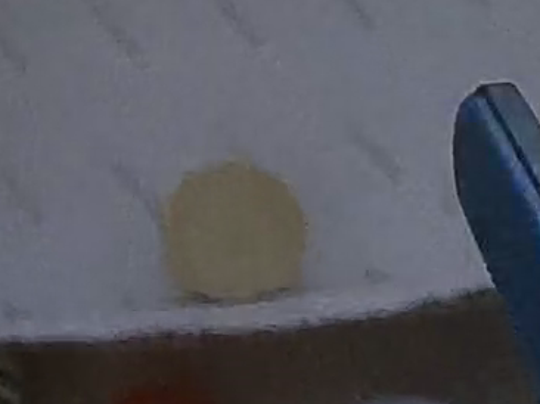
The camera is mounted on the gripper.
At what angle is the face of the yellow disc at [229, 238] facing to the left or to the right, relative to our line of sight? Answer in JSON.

{"direction": "right", "degrees": 2}

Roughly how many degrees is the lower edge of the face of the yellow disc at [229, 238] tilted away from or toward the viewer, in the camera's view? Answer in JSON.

{"direction": "away", "degrees": 4}

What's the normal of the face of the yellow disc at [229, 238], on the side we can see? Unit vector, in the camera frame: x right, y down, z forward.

x=0.07, y=0.03, z=-1.00

